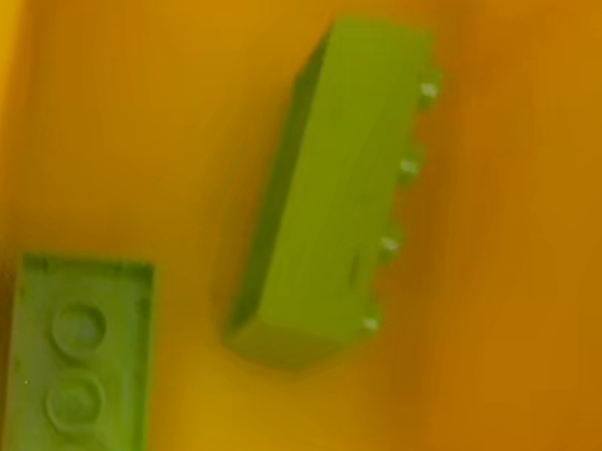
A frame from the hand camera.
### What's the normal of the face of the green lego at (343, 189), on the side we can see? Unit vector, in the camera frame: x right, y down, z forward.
(0.26, -0.28, -0.92)

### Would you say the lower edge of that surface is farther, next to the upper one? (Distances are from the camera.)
No

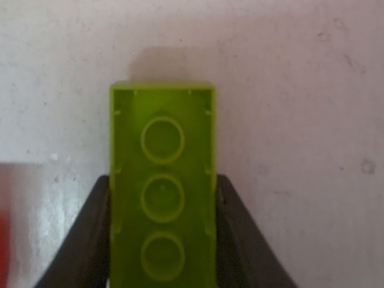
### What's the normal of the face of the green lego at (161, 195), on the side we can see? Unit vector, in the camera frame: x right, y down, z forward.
(0.07, 0.23, -0.97)

